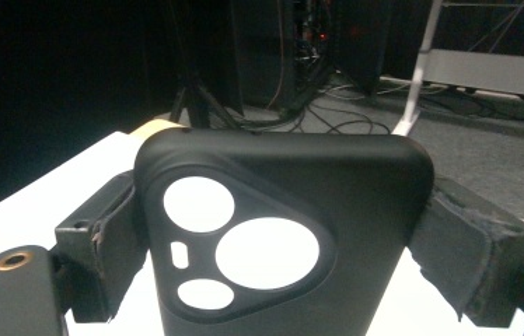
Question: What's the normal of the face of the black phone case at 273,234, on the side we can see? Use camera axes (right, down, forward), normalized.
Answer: [0.06, 0.41, -0.91]

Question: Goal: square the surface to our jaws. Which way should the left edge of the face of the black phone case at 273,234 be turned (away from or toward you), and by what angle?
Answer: 0 deg

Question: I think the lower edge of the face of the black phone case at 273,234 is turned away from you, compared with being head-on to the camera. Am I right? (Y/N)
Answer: Y

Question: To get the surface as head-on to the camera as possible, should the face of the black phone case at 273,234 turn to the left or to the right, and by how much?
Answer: turn it 6 deg left

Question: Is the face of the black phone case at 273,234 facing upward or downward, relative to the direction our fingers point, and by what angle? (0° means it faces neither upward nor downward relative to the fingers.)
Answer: 6 deg down

